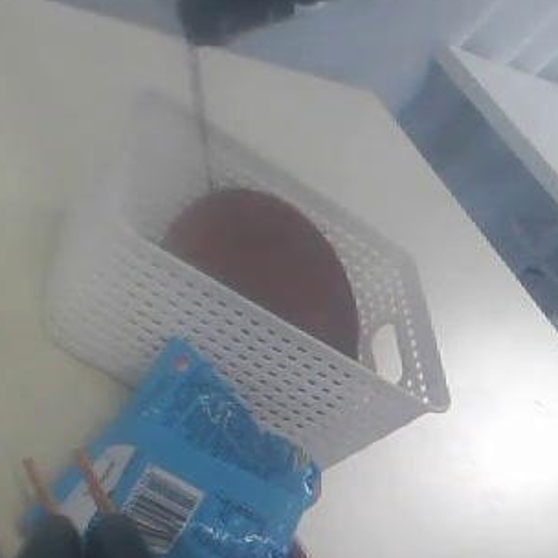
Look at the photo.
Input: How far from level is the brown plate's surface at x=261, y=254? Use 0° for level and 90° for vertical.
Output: 24 degrees.
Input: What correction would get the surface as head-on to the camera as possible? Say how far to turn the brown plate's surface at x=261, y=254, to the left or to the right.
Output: Turn it 33 degrees left.
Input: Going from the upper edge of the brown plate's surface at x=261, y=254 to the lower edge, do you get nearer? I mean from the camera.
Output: Yes.
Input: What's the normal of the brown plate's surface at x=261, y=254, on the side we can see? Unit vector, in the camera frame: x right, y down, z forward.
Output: [0.52, -0.38, -0.77]
